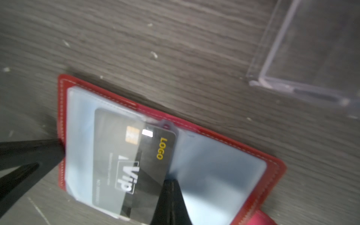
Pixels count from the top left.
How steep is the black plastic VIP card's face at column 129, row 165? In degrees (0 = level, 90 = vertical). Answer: 3 deg.
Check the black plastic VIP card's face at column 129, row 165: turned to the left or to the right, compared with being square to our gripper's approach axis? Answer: To the left.
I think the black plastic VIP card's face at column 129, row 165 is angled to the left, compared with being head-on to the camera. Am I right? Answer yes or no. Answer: Yes.
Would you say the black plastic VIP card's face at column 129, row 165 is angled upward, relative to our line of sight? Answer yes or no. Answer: No.
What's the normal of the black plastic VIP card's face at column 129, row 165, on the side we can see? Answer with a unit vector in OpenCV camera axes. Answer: [-0.13, 0.25, -0.96]
